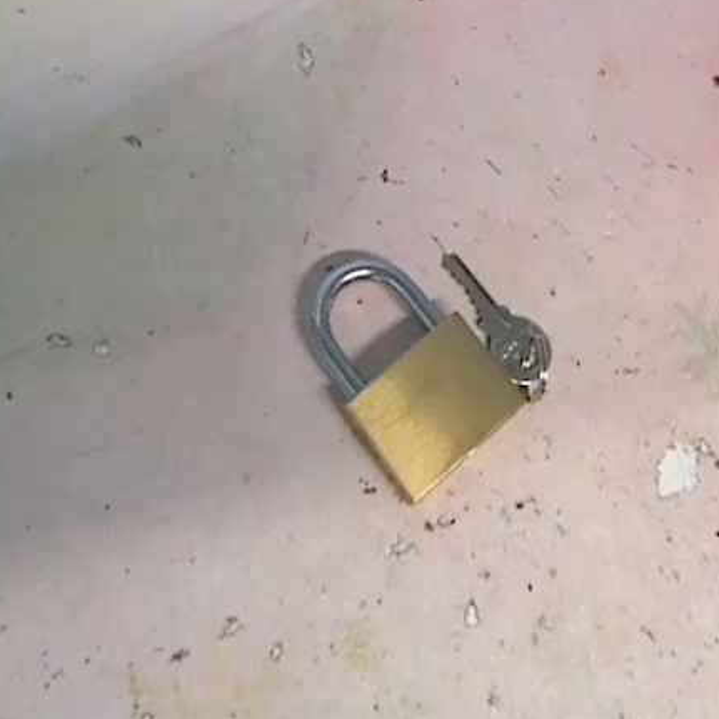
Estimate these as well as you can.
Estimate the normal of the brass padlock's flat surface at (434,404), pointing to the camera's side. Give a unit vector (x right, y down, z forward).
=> x=0.14, y=-0.22, z=-0.97
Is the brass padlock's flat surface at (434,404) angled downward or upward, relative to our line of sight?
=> Up
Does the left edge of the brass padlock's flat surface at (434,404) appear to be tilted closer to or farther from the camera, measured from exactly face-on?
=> Closer
